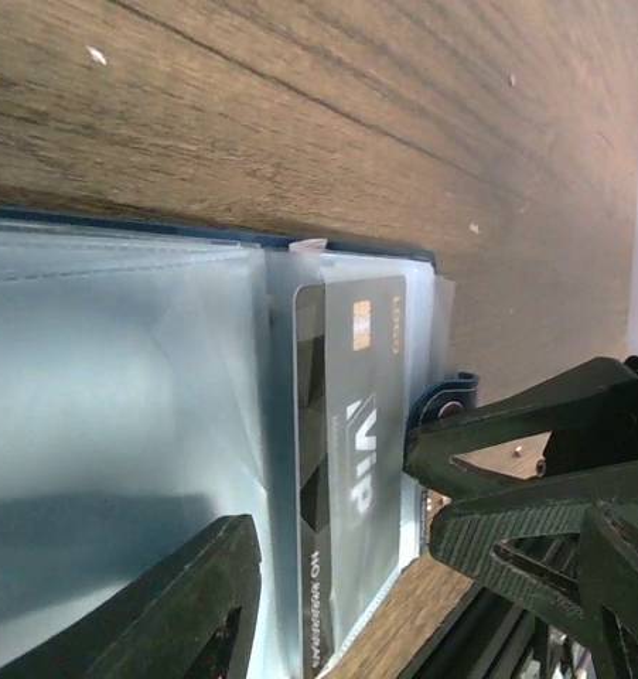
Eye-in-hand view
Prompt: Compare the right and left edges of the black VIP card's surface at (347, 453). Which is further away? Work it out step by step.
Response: Normal (right, down, forward): x=0.85, y=0.08, z=-0.52
Result: Right

